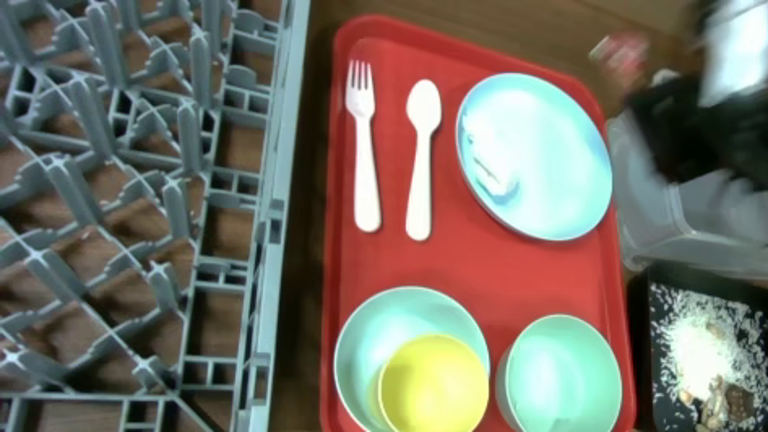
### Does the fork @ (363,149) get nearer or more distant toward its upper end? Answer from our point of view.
more distant

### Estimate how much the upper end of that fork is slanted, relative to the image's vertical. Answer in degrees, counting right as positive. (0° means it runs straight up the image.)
-3

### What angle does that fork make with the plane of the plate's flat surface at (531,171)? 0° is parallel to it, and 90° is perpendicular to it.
1°

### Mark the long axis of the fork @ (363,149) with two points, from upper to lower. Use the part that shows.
(359,61) and (368,231)

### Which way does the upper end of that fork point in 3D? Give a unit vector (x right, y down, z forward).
(-0.04, -0.93, 0.37)

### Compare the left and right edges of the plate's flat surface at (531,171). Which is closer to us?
the left edge

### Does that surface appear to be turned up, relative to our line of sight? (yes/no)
yes

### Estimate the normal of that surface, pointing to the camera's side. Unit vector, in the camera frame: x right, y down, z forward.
(0.26, -0.36, -0.90)

